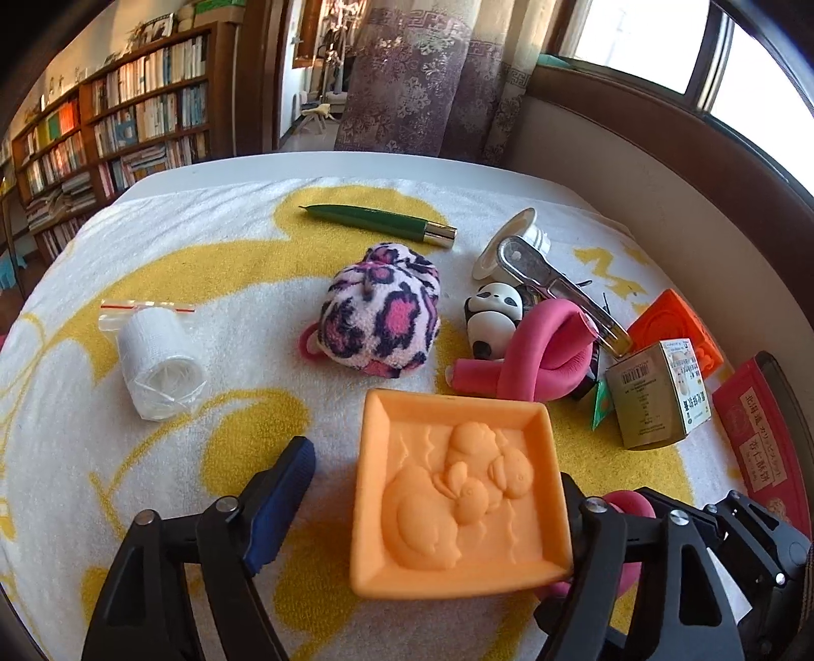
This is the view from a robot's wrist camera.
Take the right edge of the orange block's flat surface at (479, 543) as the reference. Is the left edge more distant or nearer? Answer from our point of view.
Nearer

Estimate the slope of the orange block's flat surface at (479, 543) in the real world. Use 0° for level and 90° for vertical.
1°

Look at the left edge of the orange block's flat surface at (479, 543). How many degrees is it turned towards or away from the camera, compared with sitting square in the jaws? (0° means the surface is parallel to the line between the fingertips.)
9° towards

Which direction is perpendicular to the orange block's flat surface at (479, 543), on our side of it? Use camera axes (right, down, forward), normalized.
(0.16, -0.68, -0.72)

